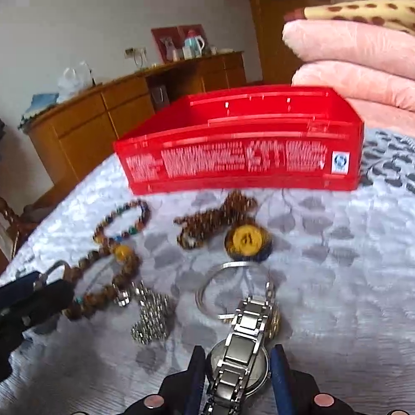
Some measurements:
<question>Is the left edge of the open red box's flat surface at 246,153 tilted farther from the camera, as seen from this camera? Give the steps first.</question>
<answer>Normal (right, down, forward): [-0.27, 0.57, -0.78]
Result: yep</answer>
